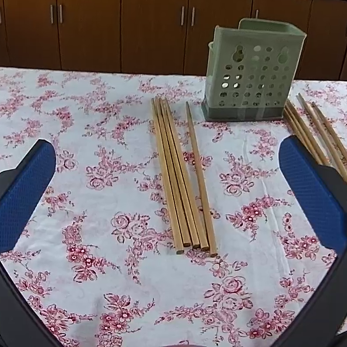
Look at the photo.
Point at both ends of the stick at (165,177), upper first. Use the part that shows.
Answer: (152,99) and (180,253)
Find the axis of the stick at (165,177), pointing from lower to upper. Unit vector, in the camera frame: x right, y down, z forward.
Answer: [-0.15, -0.71, 0.69]
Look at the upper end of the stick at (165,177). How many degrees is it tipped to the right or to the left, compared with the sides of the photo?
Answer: to the left by 10 degrees
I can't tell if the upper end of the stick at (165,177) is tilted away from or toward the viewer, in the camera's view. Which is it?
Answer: away from the viewer
